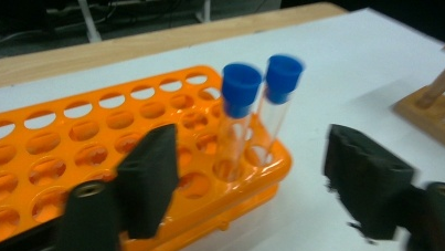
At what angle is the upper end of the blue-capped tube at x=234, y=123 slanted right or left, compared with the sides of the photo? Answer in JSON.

{"direction": "right", "degrees": 9}

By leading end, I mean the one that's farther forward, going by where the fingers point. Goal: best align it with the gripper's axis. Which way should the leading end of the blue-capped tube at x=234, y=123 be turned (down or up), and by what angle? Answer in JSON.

{"turn": "up", "degrees": 57}

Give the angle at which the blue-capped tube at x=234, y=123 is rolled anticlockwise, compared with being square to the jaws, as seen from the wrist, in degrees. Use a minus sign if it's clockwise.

-6

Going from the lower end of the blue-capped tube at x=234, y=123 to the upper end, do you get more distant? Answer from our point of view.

no

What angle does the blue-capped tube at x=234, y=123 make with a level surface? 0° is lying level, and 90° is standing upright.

87°

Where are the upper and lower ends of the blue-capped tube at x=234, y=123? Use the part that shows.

x=243, y=64 and x=224, y=181

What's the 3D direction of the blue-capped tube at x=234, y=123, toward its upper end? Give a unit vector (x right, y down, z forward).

(0.07, -0.65, -0.76)

